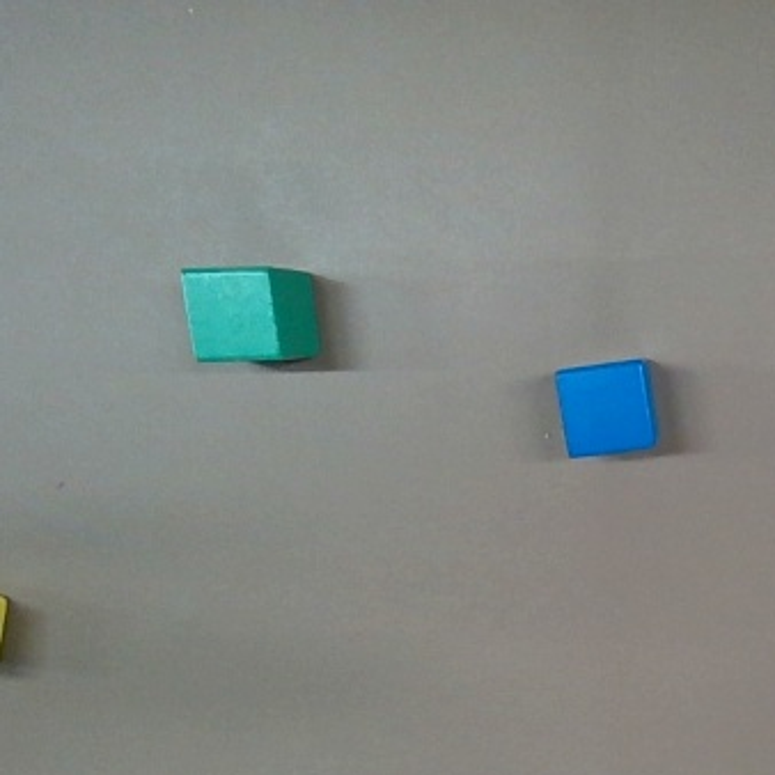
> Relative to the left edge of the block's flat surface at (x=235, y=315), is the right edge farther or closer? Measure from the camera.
Closer.
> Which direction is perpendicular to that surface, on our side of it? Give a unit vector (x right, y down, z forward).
x=-0.33, y=0.08, z=-0.94
